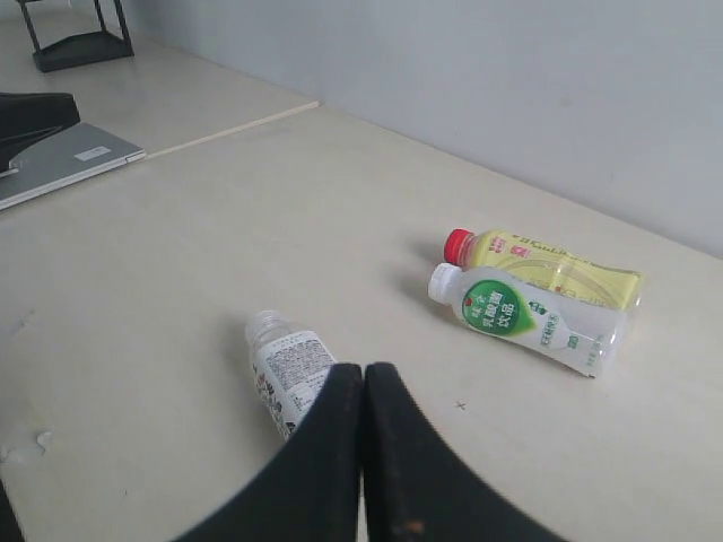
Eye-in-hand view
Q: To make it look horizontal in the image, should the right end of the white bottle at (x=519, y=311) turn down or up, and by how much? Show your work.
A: Ends: right (x=616, y=350); left (x=431, y=277)
Result: turn it 22° up
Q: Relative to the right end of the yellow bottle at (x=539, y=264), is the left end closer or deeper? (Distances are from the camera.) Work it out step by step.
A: Ends: left (x=448, y=235); right (x=640, y=297)
Axis, right to left (right, down, forward): x=-0.77, y=-0.32, z=0.56
Result: deeper
